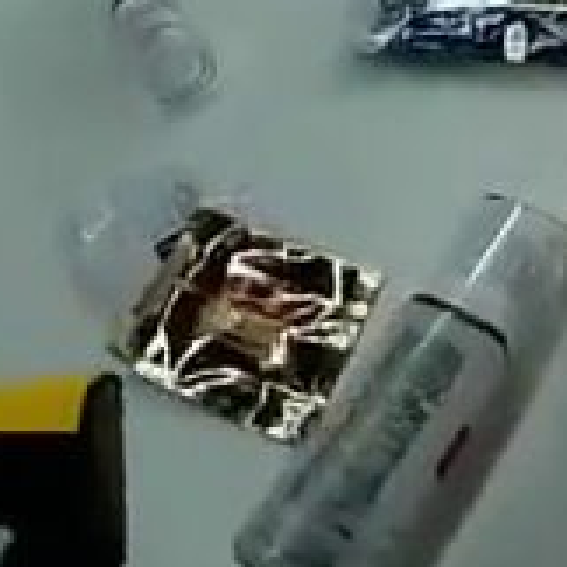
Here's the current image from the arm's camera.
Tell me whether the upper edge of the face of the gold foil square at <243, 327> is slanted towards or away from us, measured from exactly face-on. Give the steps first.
Normal (right, down, forward): [-0.12, -0.50, -0.85]
Result: Away from us.

